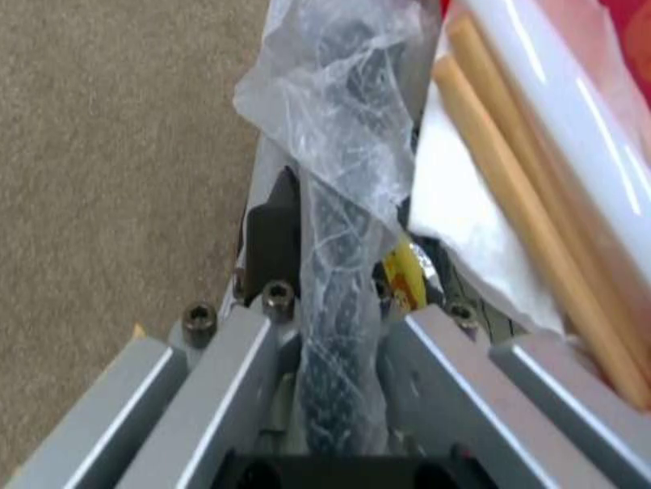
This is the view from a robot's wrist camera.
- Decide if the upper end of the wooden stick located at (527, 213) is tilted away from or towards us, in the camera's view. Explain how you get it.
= Ends: upper (438, 60); lower (644, 409)
Axis, lower to upper (right, down, forward): (-0.60, -0.78, -0.14)
Result: towards
